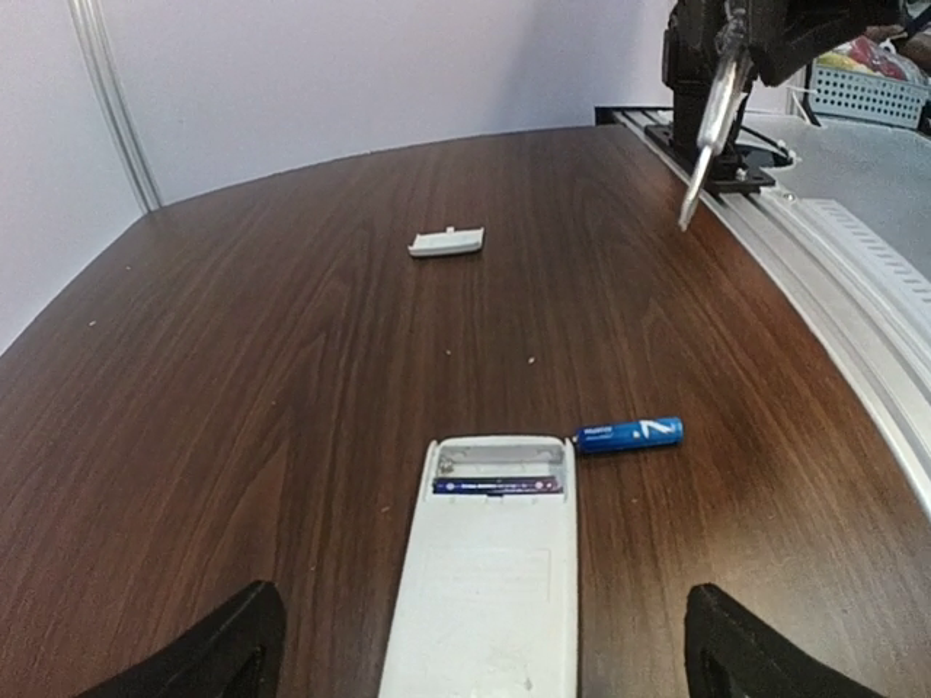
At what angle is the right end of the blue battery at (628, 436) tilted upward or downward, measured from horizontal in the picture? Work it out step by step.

Ends: right (683, 429); left (573, 442)
Result: Up by 7°

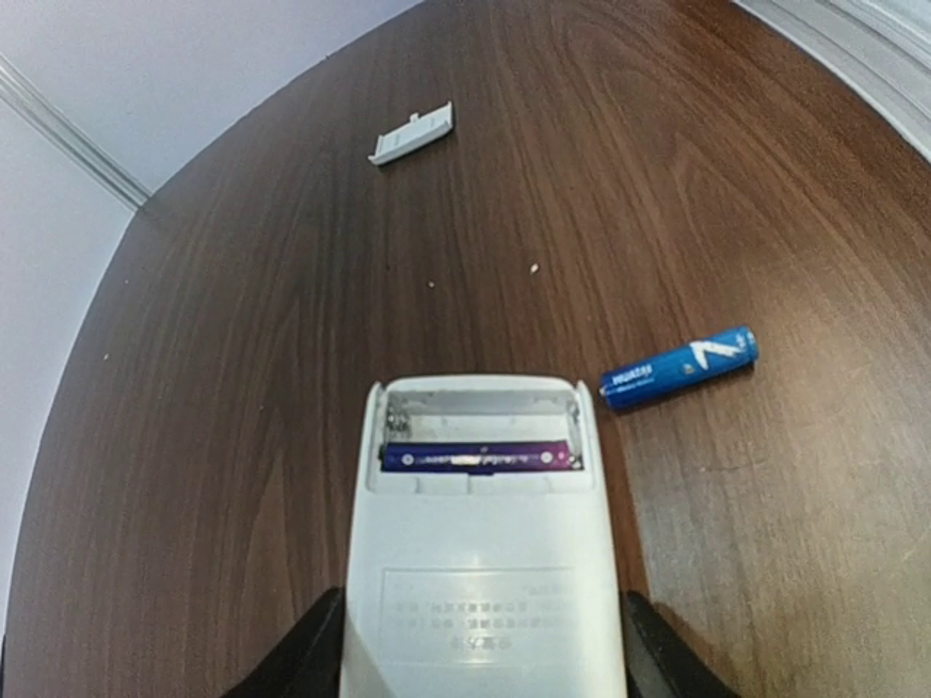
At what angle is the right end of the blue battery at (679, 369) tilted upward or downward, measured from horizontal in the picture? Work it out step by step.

Ends: right (755, 340); left (602, 396)
Result: Up by 20°

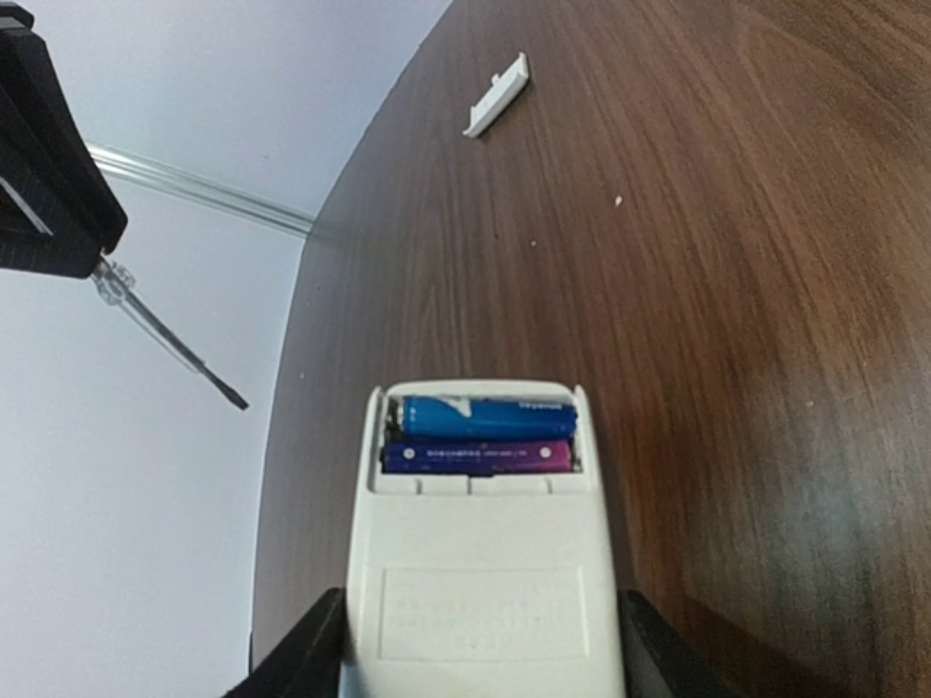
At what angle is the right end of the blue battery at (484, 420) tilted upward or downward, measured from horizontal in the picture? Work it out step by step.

Ends: right (575, 421); left (393, 417)
Result: Down by 1°

